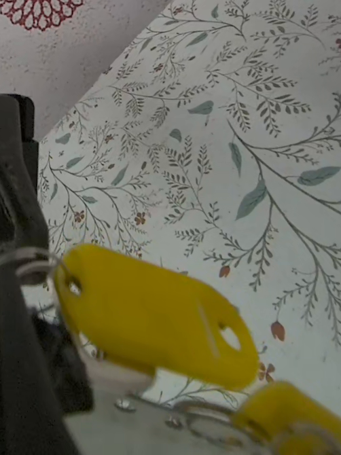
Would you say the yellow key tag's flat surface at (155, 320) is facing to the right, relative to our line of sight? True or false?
True

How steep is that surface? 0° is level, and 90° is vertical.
67°

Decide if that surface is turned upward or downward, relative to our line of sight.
Upward

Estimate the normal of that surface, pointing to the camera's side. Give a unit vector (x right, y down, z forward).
(0.56, -0.55, -0.62)

